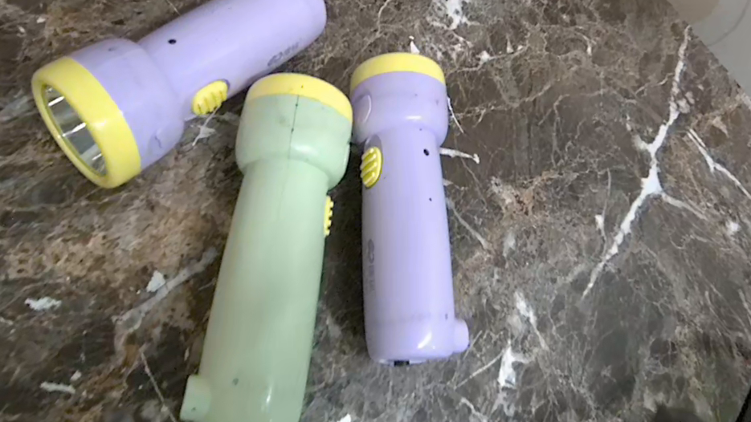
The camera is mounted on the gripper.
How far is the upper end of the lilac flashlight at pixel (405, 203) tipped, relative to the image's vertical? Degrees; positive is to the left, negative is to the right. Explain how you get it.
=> Ends: upper (395, 53); lower (414, 363)
Result: 3
